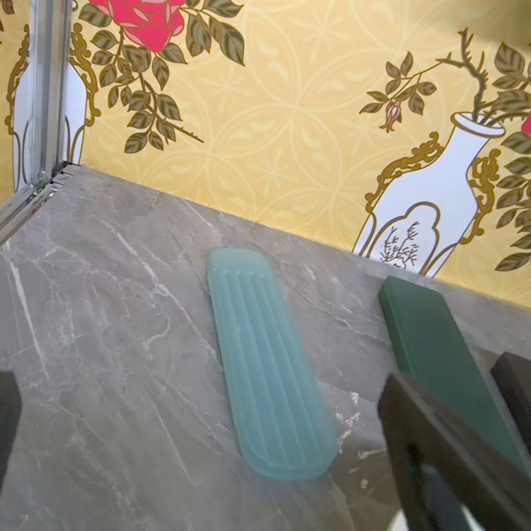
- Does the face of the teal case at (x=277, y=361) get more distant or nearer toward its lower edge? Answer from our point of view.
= nearer
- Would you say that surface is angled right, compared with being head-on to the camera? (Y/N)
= Y
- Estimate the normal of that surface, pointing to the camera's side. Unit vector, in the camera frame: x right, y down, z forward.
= (0.38, -0.66, -0.65)
